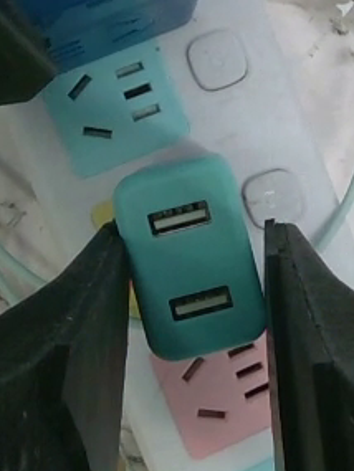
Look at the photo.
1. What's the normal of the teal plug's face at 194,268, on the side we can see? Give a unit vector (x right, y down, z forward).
x=-0.03, y=0.11, z=-0.99
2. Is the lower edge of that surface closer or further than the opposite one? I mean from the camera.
further
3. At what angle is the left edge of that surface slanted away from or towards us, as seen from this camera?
0 deg
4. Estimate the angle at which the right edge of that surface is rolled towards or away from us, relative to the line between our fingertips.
4 deg away
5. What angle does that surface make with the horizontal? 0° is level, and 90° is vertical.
4 deg
